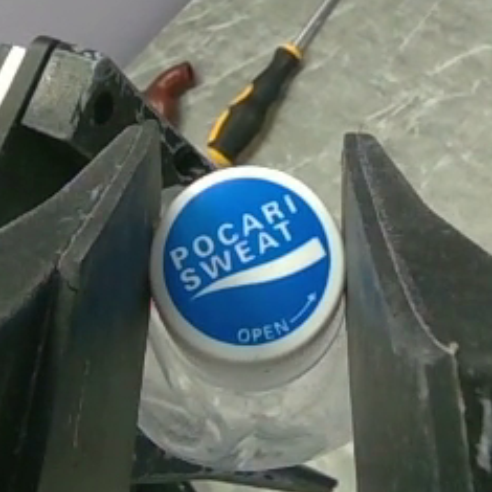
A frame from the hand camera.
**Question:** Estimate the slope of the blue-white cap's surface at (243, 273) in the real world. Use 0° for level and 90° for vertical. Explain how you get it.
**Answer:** Normal (right, down, forward): (-0.04, -0.17, -0.98)
Up: (-0.44, -0.31, -0.84)
Result: 26 deg

